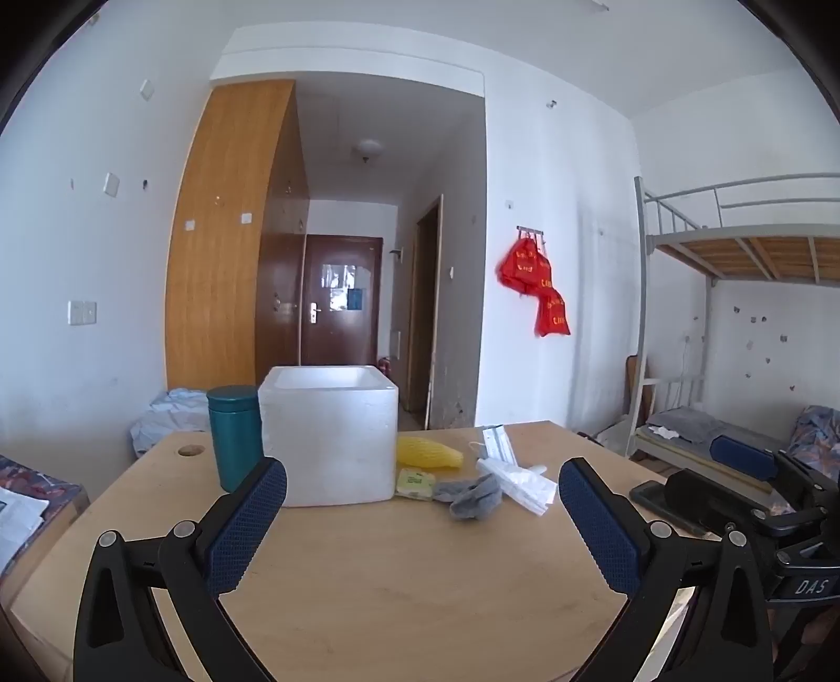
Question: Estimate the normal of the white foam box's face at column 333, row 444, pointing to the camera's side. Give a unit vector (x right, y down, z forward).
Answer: (0.31, 0.08, -0.95)

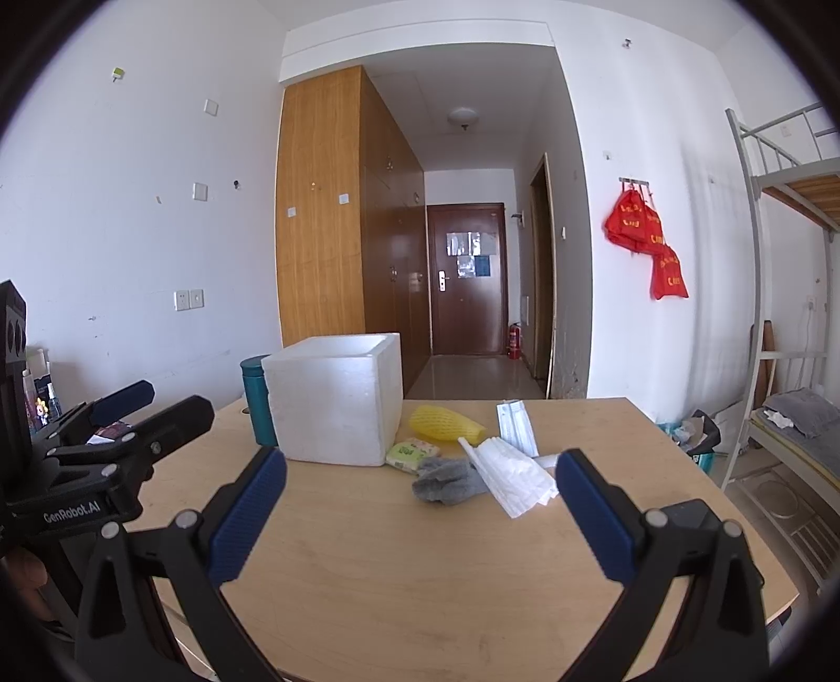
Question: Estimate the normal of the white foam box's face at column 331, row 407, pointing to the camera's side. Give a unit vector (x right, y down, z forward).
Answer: (-0.12, 0.18, -0.98)

